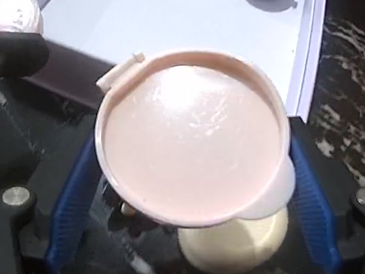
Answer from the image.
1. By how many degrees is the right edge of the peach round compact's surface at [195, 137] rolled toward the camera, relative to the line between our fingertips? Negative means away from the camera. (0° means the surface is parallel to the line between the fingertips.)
0
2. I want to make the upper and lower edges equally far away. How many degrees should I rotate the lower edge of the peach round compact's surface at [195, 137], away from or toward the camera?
Turn it 21° away from the camera
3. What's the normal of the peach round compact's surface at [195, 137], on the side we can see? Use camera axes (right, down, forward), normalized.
x=-0.02, y=-0.36, z=-0.93
